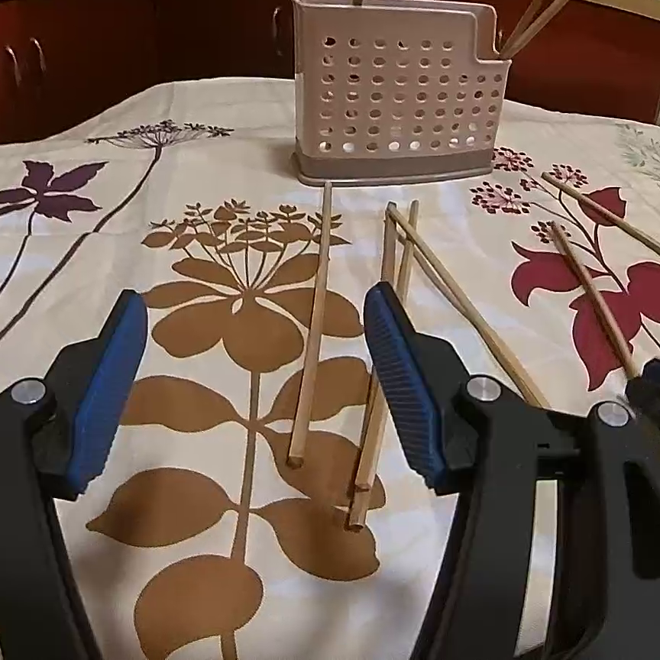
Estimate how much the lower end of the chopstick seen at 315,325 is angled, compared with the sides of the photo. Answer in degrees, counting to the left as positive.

7

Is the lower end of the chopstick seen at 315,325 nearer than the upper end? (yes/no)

Yes

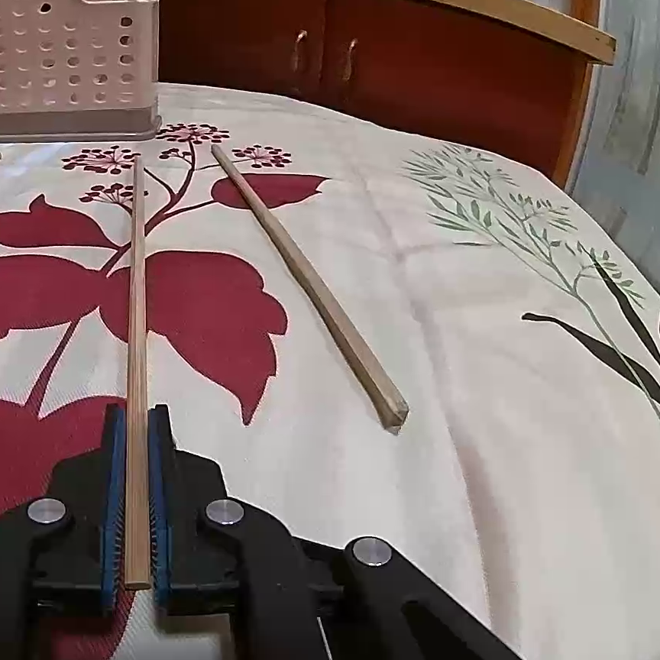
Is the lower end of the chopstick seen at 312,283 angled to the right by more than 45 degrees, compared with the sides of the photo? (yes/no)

No

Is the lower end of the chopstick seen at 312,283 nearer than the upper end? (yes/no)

Yes

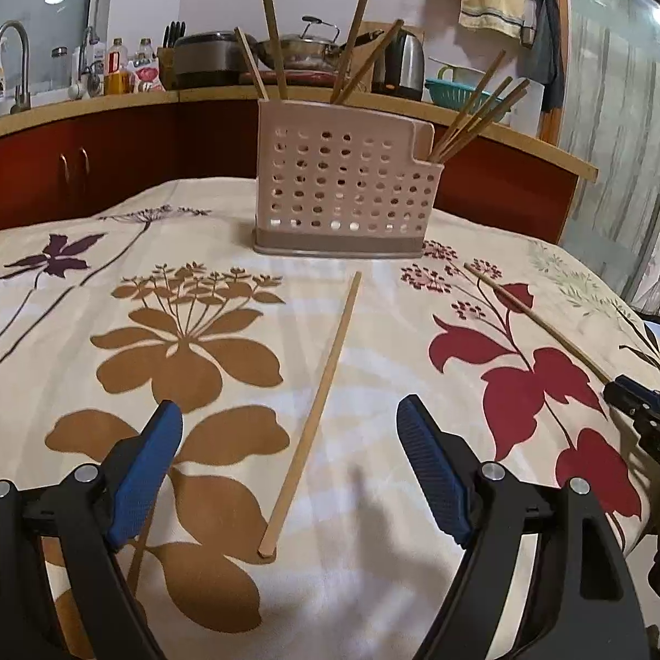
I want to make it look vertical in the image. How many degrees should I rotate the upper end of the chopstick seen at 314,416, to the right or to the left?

Turn it 19 degrees to the left

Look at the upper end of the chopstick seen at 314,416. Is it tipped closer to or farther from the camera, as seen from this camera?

Farther from the camera

